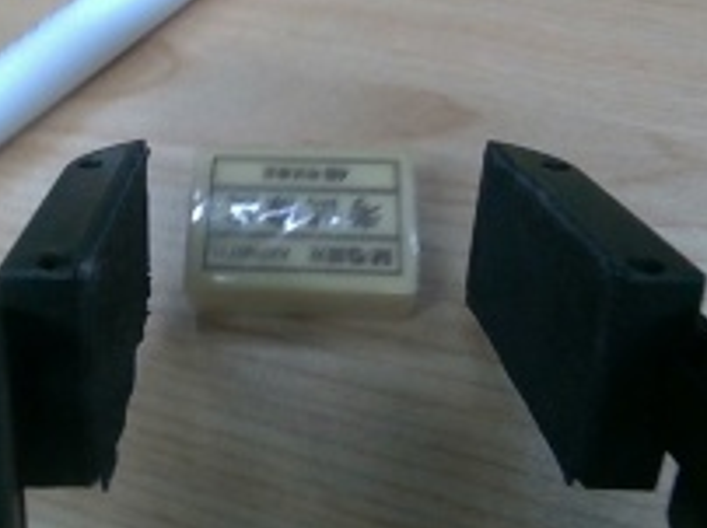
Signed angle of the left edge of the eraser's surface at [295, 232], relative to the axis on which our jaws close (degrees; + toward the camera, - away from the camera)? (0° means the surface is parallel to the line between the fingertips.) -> -6
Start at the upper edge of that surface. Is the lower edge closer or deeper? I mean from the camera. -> Closer
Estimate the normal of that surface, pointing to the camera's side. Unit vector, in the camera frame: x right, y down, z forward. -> [0.04, -0.31, -0.95]
